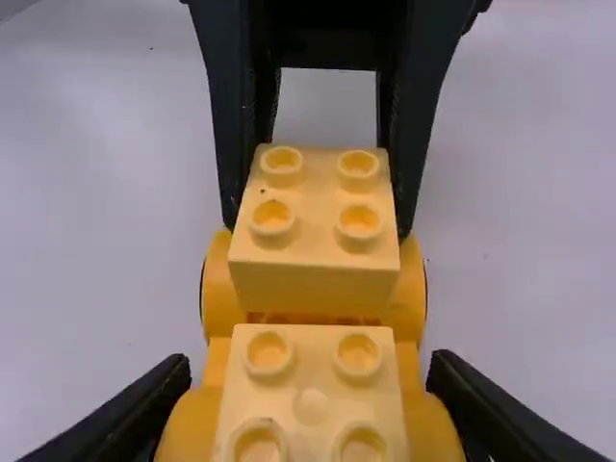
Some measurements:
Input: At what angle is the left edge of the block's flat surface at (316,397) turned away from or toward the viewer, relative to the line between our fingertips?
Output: toward by 1 degree
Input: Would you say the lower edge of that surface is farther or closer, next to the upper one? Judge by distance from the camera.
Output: closer
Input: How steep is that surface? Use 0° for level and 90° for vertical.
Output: 4 degrees
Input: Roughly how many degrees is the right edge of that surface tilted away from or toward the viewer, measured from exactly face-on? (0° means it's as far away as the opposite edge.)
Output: away by 1 degree
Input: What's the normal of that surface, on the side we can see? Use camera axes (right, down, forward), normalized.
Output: x=0.00, y=-0.62, z=-0.79
